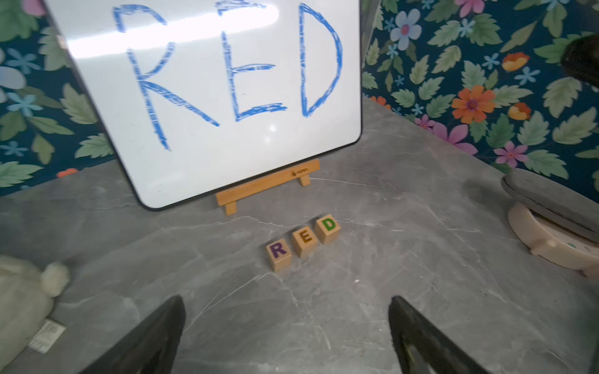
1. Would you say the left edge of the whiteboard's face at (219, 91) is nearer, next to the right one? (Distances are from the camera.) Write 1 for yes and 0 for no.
1
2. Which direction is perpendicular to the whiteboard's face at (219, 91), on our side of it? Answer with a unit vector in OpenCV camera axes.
(0.52, 0.33, -0.79)
